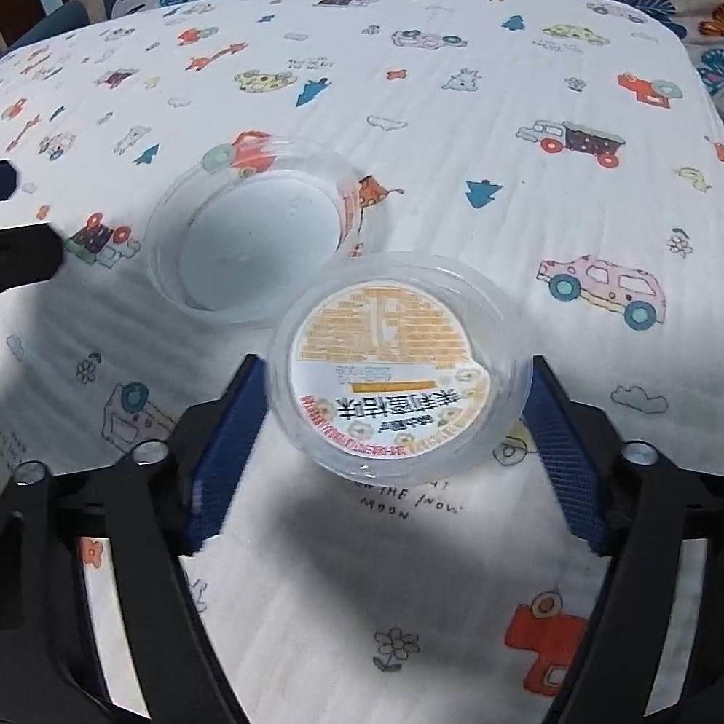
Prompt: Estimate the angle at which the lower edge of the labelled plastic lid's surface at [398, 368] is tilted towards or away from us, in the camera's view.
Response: Towards us by 20°.

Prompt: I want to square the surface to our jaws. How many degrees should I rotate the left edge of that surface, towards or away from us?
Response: Turn it towards us by 3°.

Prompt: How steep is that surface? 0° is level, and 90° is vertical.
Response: 4°.

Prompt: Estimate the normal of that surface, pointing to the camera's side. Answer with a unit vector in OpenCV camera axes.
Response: x=-0.11, y=-0.35, z=-0.93

